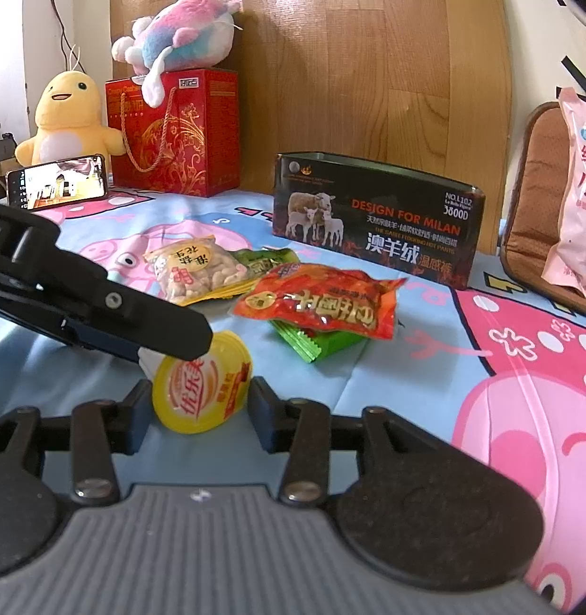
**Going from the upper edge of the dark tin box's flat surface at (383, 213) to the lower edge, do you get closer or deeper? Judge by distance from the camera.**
Deeper.

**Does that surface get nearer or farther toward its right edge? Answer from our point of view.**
Nearer.

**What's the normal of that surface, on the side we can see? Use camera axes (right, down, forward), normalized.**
x=-0.44, y=0.38, z=-0.81

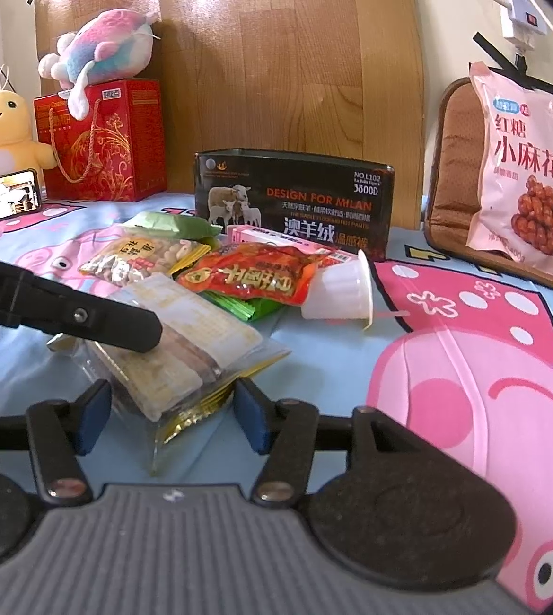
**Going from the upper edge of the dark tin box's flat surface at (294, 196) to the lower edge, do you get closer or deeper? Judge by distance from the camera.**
Deeper.

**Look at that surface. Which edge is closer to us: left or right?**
Right.

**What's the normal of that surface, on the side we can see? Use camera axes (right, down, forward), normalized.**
x=-0.31, y=0.41, z=-0.85

